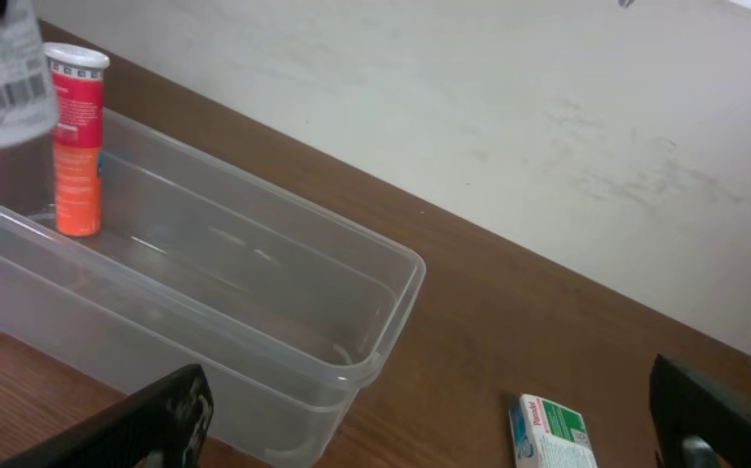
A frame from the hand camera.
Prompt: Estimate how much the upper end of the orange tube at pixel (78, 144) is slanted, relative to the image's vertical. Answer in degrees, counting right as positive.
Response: 1

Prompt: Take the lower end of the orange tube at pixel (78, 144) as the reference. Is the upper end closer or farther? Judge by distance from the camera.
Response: Closer.

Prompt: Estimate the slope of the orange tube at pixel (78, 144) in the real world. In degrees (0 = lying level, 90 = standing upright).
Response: 89 degrees.

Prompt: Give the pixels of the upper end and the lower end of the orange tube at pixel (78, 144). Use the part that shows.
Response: (80, 47) and (76, 235)

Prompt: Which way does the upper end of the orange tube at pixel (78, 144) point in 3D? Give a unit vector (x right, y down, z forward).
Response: [0.34, -0.81, -0.48]

